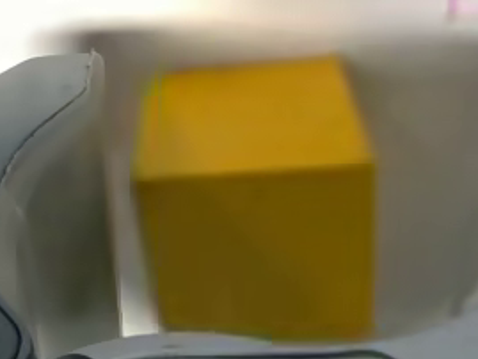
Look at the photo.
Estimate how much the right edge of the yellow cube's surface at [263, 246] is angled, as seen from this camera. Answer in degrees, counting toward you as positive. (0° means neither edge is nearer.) -4
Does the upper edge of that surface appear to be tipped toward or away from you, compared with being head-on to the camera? toward me
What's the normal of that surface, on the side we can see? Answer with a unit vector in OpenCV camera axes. [0.03, 0.46, -0.89]
